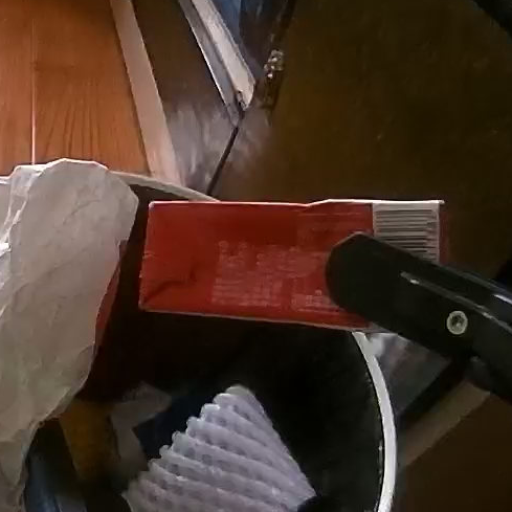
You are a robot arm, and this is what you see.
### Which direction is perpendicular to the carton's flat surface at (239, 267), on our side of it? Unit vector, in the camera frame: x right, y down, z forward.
[-0.23, -0.20, -0.95]

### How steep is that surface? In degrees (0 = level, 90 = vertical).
50°

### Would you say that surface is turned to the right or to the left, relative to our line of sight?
to the left

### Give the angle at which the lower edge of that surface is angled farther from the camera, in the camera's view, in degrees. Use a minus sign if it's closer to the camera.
-11

